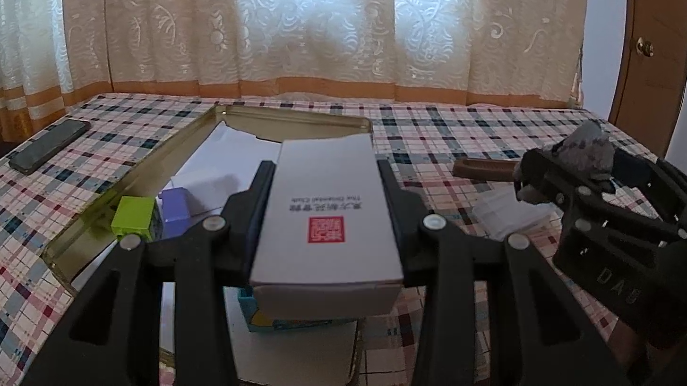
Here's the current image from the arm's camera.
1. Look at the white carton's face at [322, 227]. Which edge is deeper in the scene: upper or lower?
The upper edge.
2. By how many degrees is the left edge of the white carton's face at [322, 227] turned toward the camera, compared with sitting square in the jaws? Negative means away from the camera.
-4
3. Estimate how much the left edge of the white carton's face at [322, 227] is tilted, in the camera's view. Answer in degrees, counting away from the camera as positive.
5
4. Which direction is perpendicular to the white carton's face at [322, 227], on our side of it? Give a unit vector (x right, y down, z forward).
[-0.02, -0.74, -0.67]
